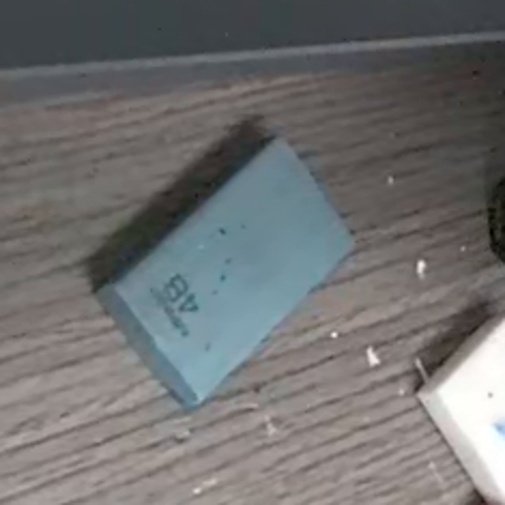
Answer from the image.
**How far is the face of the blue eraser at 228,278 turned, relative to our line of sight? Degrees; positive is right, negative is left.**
29

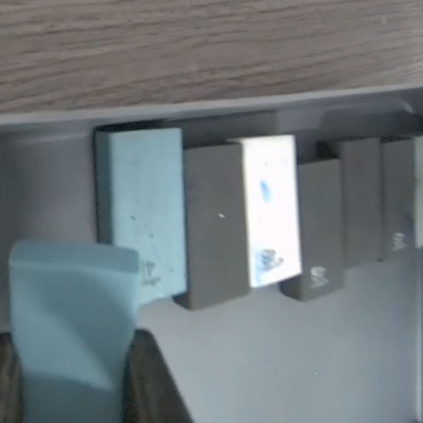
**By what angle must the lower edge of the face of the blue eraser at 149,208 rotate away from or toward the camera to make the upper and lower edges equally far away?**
turn it 13° toward the camera

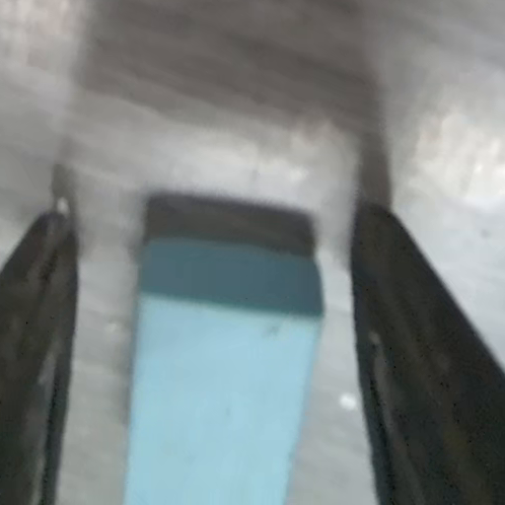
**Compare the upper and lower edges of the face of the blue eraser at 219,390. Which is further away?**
the lower edge

